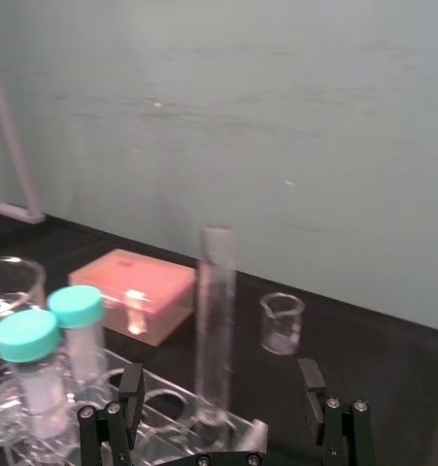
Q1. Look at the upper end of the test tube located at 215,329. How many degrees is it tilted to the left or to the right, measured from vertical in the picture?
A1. 3 deg right.

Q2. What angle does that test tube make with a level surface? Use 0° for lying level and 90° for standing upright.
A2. 78 deg.

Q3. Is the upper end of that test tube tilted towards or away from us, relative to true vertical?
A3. Away.

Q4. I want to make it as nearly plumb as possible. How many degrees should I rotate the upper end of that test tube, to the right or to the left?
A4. Turn it 2 deg left.

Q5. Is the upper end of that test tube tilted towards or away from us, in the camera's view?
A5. Towards.

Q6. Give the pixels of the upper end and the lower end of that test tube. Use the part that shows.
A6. 220,226 and 210,445

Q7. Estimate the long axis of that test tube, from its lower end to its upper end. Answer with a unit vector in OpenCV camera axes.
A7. [0.04, -0.98, -0.19]

